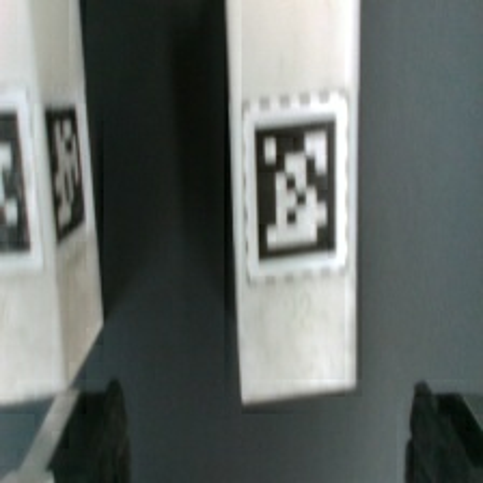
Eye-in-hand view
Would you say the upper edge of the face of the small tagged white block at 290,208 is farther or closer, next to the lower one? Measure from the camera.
closer

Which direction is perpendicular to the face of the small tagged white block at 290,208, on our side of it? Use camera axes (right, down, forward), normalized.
[0.06, 0.22, -0.97]

